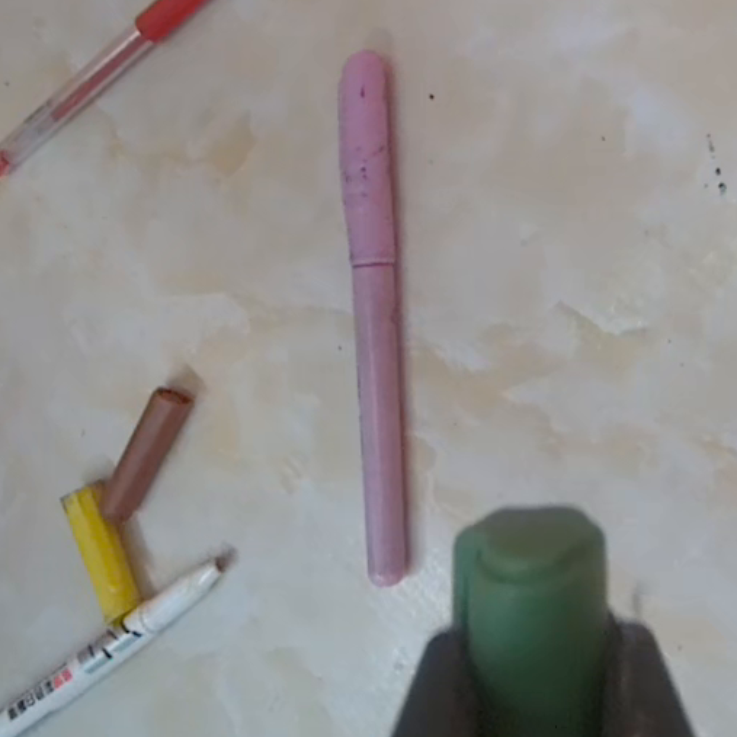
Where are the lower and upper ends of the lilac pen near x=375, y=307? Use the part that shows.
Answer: x=390, y=585 and x=361, y=51
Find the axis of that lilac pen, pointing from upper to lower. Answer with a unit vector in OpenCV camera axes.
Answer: [0.08, 1.00, 0.05]
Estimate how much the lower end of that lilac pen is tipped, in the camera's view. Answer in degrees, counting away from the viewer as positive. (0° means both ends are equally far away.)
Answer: 0
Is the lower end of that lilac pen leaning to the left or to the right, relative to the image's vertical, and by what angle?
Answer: 3° right
